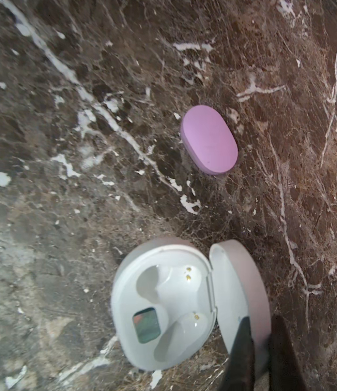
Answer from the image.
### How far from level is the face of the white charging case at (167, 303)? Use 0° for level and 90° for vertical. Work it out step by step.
Normal (right, down, forward): (0.20, 0.22, -0.95)
Up: (0.12, -0.07, -0.99)
Result: 18°

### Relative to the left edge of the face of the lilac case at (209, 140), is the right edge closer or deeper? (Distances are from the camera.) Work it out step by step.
Normal (right, down, forward): (0.11, -0.06, -0.99)
Result: deeper

